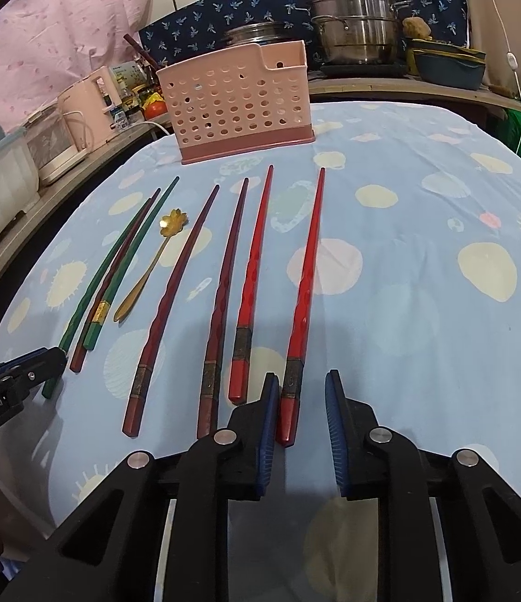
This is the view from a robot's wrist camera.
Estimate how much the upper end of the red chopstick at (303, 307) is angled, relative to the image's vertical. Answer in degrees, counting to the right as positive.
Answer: 8
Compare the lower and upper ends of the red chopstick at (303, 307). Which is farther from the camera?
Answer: Upper.
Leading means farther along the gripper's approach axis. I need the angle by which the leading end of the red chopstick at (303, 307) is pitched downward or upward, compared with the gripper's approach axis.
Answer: 38° up.
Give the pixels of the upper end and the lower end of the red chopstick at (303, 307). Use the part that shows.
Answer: (322, 167) and (283, 446)
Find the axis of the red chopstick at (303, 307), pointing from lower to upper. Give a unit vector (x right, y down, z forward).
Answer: (0.20, -0.77, 0.61)
